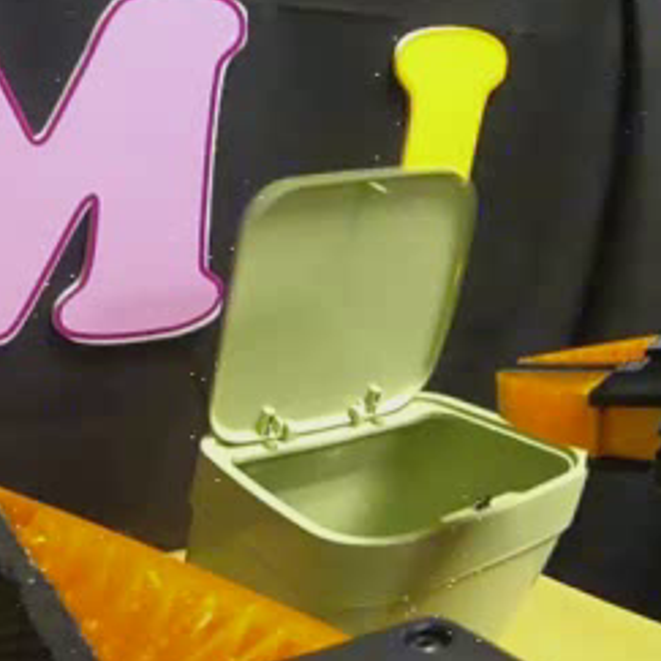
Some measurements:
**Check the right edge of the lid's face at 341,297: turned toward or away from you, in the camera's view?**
away

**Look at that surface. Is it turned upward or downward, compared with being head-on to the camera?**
down

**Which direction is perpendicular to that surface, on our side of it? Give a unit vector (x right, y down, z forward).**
(0.55, 0.37, -0.75)

